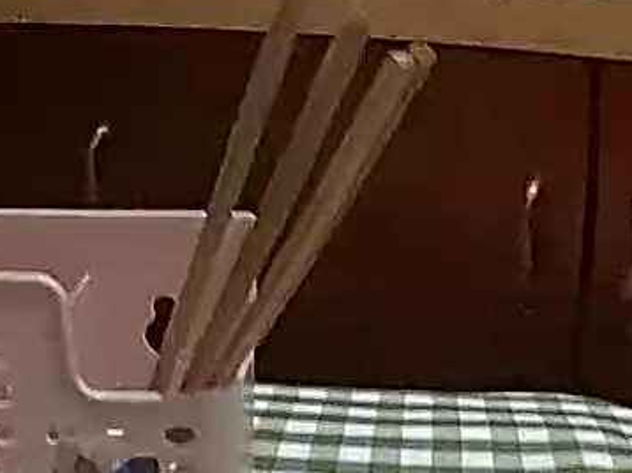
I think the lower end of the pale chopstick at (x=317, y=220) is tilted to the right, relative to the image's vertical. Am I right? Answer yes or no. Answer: no
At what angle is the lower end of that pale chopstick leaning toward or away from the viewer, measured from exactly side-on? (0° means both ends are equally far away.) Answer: 39 degrees away
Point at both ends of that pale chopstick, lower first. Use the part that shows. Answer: (x=213, y=396) and (x=418, y=42)
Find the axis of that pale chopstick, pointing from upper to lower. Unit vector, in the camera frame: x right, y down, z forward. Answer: [-0.40, 0.68, 0.61]
